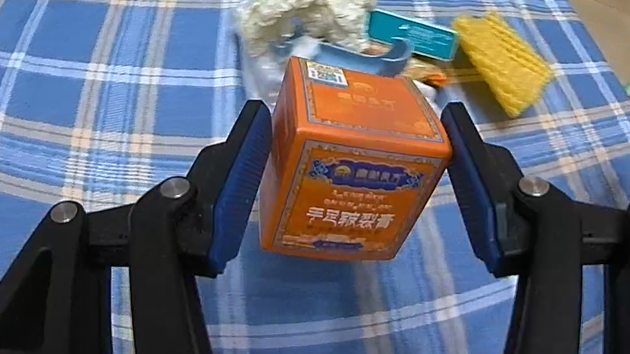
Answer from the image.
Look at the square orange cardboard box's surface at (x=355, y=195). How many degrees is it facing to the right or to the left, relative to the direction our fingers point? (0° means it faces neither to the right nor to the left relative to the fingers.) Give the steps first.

Normal (right, down, forward): [0.02, 0.68, -0.73]
Fingers: [0.09, -0.64, 0.77]
Result: To the right by 6 deg.

